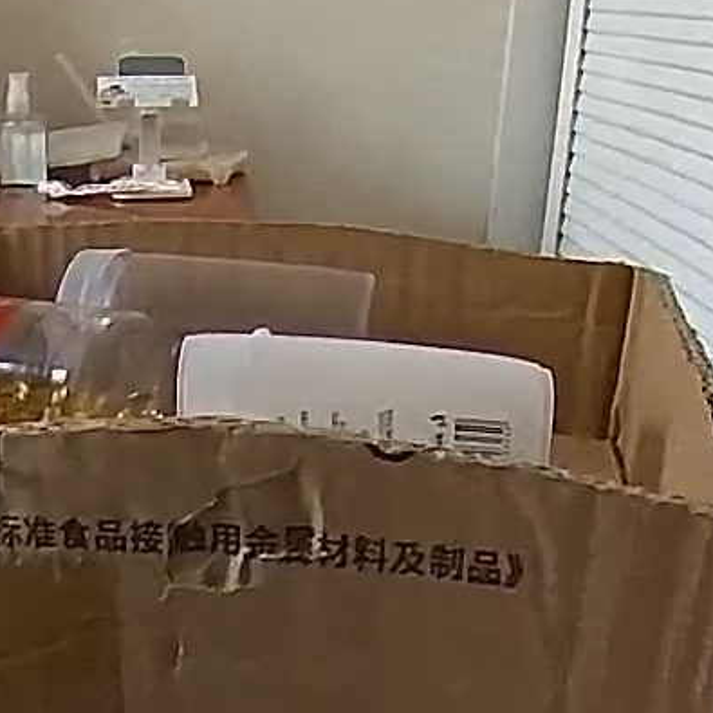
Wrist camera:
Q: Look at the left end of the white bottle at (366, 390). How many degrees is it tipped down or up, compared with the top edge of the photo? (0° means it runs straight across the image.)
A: up by 8 degrees
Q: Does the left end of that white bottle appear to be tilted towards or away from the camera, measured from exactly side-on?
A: away from the camera
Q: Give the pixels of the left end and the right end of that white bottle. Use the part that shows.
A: (177, 369) and (554, 422)
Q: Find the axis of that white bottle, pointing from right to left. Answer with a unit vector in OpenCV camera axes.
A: x=-0.98, y=-0.13, z=0.17
